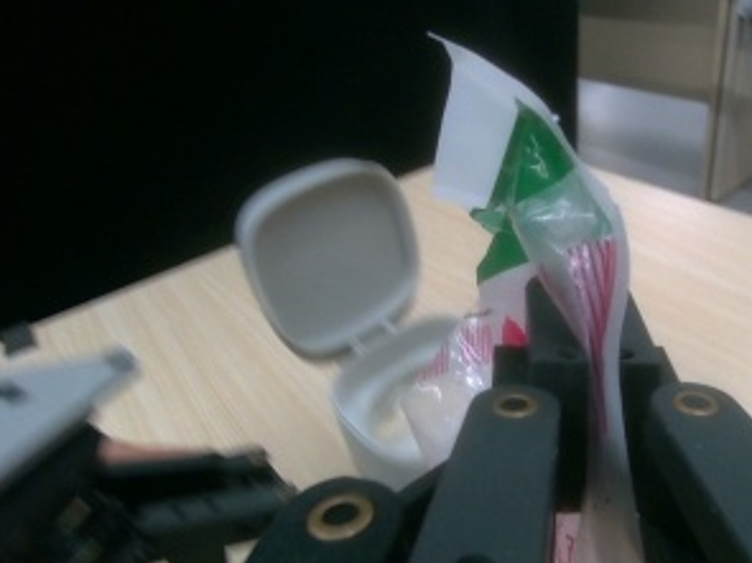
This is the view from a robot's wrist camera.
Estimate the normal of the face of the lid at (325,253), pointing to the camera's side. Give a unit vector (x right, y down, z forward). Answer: x=0.52, y=0.34, z=-0.78
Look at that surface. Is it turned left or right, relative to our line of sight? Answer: Right
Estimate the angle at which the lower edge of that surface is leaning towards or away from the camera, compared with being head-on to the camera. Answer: Away from the camera by 20 degrees
